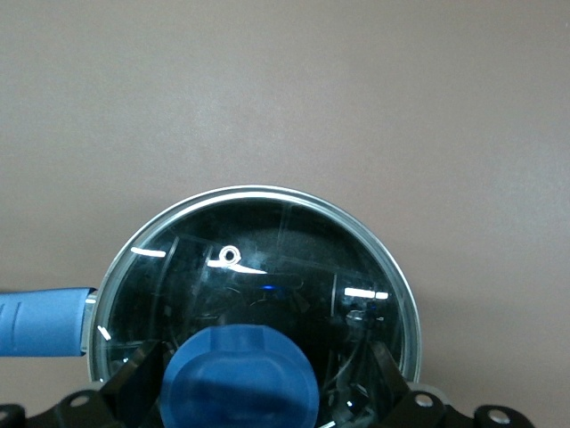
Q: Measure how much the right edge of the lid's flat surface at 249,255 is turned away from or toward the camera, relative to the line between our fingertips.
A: 0°
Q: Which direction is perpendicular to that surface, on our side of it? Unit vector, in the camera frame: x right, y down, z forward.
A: (-0.02, 0.00, -1.00)
